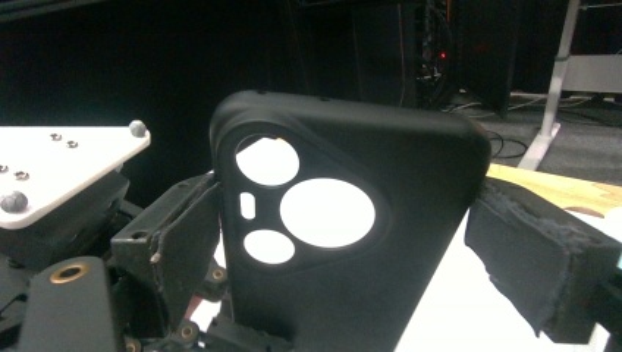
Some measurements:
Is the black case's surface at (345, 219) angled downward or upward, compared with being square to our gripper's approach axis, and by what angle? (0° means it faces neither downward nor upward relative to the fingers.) Down by 11 deg.
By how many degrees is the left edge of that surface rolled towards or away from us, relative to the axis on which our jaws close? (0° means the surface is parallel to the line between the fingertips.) Away by 6 deg.
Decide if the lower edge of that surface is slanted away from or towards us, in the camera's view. Away.
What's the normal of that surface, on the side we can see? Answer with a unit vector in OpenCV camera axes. [-0.10, 0.48, -0.87]
